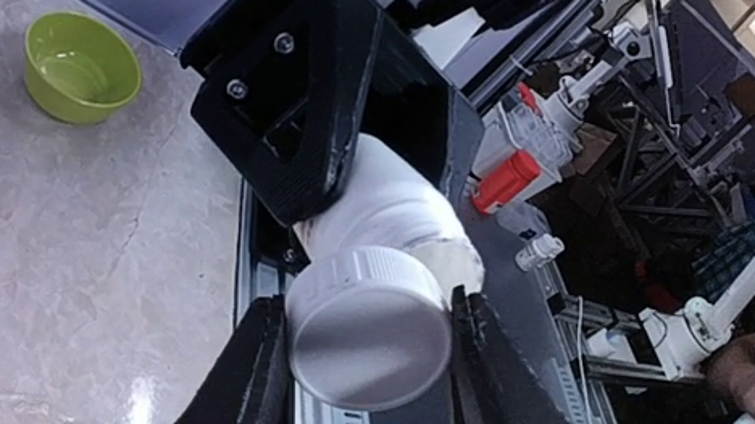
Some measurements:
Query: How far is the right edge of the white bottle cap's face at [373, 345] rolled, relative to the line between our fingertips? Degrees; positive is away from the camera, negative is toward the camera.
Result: 2
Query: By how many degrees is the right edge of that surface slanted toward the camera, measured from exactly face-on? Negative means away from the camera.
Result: -4
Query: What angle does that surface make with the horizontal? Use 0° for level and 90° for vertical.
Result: 74°
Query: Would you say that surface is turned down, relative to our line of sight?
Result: yes
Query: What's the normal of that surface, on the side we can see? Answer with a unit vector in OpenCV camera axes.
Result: x=0.06, y=0.44, z=-0.90
